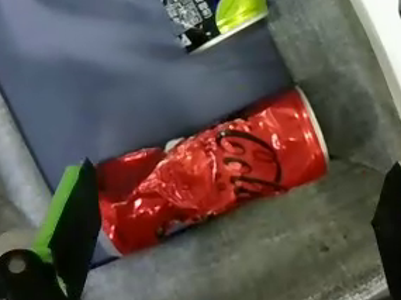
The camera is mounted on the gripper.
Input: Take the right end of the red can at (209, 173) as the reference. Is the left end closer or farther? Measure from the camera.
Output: Farther
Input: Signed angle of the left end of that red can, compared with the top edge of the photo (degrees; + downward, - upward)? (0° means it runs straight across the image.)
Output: 21
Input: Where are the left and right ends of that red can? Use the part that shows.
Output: (96, 215) and (321, 127)
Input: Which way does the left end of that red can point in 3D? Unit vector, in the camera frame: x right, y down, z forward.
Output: x=-0.92, y=0.36, z=0.17
